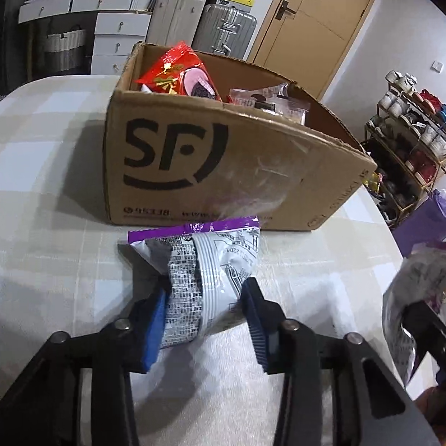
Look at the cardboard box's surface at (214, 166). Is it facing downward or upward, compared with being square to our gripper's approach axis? down
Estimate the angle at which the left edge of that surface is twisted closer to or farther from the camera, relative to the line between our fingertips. 8 deg closer
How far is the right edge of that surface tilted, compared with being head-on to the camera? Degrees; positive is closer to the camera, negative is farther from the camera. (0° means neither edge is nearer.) -11
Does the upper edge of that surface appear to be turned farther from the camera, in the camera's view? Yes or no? no
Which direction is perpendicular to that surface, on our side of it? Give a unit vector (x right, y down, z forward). [0.17, 0.82, -0.55]
